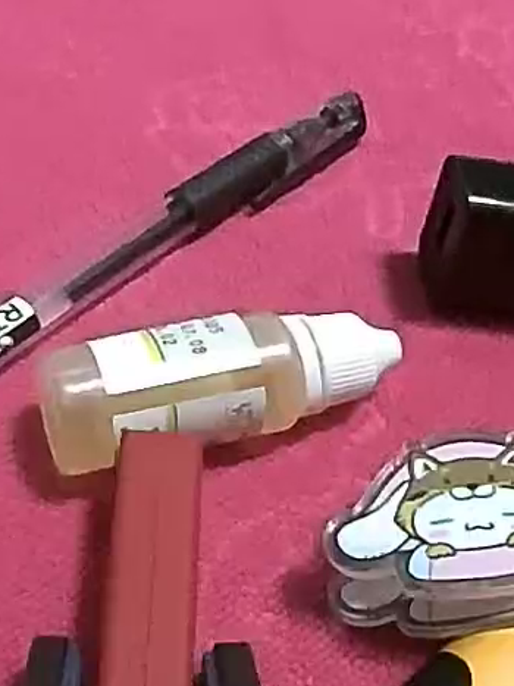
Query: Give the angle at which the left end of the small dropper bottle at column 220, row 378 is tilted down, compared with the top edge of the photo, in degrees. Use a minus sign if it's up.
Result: 8
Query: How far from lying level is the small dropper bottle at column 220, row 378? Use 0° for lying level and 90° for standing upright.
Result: 5°
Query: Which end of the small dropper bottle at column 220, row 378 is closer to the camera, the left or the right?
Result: left
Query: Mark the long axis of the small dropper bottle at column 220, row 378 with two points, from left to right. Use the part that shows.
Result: column 38, row 406 and column 402, row 352
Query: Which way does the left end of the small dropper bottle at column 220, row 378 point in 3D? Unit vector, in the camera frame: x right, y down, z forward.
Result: [-0.91, 0.12, -0.40]
